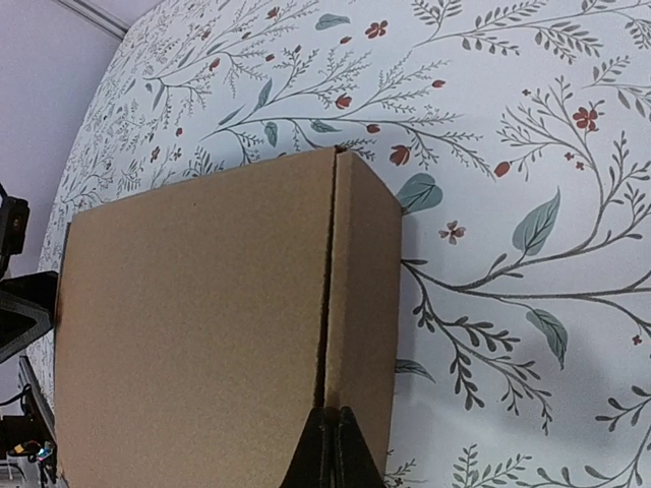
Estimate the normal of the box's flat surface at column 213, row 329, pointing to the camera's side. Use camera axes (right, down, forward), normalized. [-0.46, -0.24, -0.85]
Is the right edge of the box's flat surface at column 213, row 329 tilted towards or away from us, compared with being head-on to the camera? Towards us.
